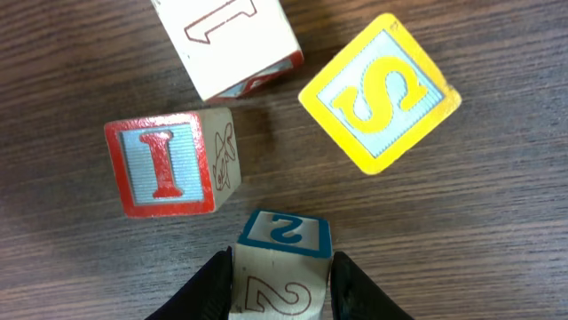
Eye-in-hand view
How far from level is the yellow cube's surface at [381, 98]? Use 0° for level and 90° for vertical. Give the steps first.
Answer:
Normal (right, down, forward): [-0.11, 0.23, -0.97]
Up: [-0.11, 0.22, -0.97]
Result: 1 degree
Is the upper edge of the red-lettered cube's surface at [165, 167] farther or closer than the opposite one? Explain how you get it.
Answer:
Normal (right, down, forward): [-0.11, 0.22, -0.97]
Result: closer
